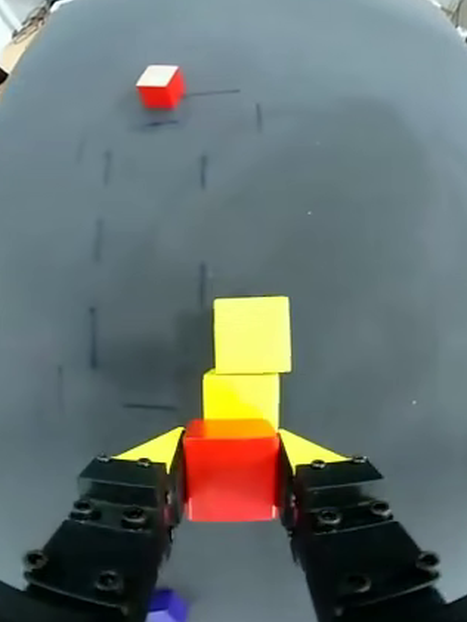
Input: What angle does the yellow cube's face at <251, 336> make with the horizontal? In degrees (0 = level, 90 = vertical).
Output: 0 degrees
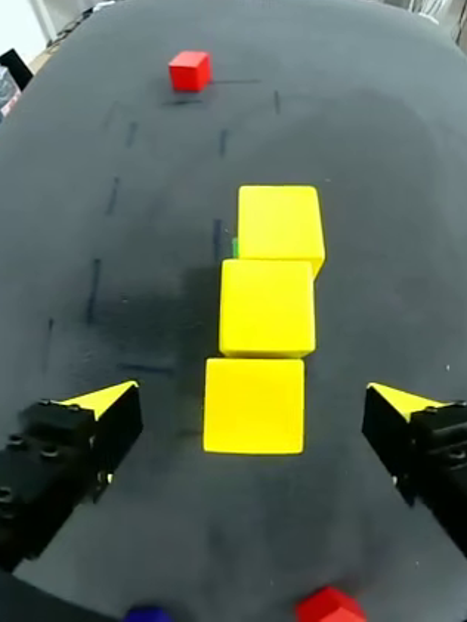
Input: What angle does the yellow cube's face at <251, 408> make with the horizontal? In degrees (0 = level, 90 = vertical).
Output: 4 degrees
